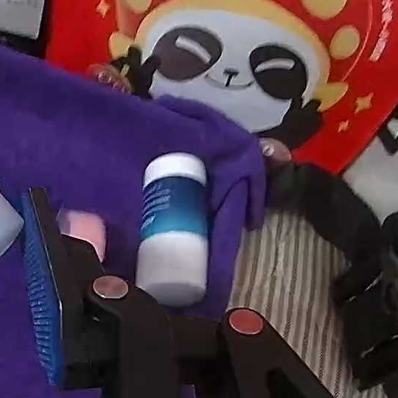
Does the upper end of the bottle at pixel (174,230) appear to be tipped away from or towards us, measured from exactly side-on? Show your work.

Ends: upper (172,153); lower (173,307)
Axis, lower to upper (right, down, forward): (-0.08, -0.85, 0.52)
Result: Away.

